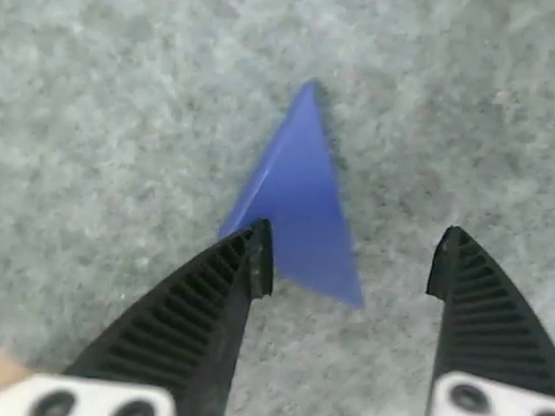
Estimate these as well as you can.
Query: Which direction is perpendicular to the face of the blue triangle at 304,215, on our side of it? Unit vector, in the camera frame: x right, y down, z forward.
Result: x=0.06, y=0.45, z=-0.89
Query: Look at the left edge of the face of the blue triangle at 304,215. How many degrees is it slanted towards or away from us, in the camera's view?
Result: 7 deg towards
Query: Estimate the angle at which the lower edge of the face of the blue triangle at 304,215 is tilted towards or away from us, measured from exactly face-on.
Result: 28 deg away
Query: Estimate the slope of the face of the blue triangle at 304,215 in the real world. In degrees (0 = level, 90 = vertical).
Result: 5 deg
